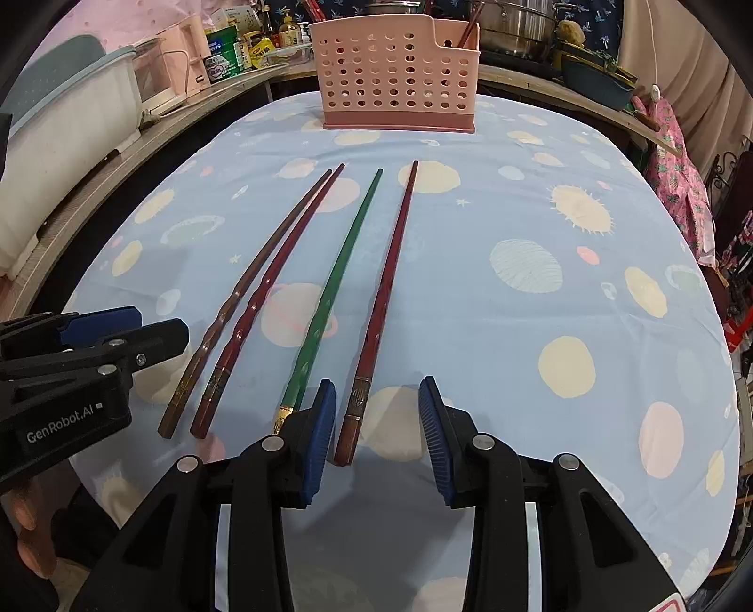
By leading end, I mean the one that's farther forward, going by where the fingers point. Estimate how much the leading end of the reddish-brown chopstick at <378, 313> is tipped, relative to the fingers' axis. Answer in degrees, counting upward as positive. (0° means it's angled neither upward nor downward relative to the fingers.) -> 43
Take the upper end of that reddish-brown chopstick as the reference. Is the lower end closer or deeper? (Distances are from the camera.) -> closer
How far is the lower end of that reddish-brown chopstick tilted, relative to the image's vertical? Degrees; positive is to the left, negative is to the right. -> 14
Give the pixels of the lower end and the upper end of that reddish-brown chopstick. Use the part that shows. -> <341, 466> and <416, 160>
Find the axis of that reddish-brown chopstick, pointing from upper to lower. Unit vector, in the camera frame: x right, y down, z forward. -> x=-0.20, y=0.81, z=-0.55
